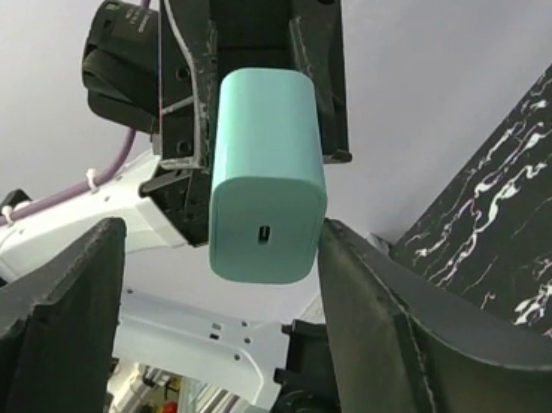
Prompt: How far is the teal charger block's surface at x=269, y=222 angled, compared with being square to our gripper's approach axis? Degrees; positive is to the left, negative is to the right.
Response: 4

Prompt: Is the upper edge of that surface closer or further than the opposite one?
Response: Closer

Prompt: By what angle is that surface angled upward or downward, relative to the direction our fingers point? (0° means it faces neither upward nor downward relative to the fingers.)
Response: Up by 8 degrees

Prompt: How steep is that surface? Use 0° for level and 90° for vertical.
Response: 82 degrees

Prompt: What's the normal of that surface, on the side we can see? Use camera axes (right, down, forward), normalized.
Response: (-0.01, 0.73, -0.68)

